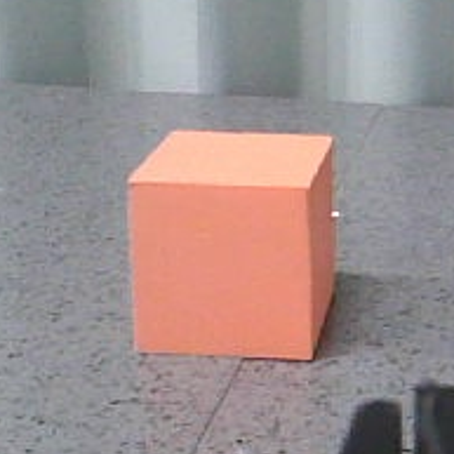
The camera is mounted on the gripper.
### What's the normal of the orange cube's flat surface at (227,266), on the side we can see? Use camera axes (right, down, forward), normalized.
(-0.21, 0.30, -0.93)

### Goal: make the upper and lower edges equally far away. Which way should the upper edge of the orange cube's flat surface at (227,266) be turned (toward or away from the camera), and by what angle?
turn it away from the camera by 20 deg

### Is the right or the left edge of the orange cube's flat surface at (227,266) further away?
left

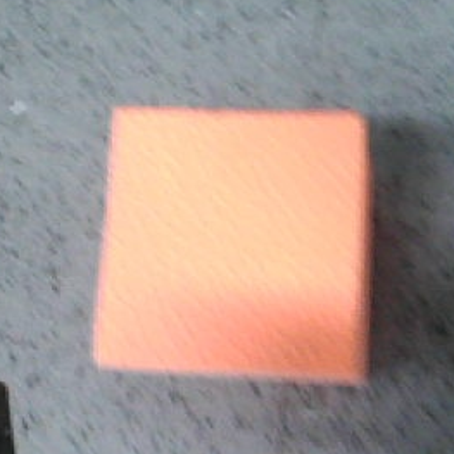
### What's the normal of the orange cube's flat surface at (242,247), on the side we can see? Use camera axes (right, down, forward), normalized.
(-0.18, -0.20, -0.96)

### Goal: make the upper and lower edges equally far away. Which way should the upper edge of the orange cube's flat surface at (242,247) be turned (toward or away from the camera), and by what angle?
turn it toward the camera by 10 deg

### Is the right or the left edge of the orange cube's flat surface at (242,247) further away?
left

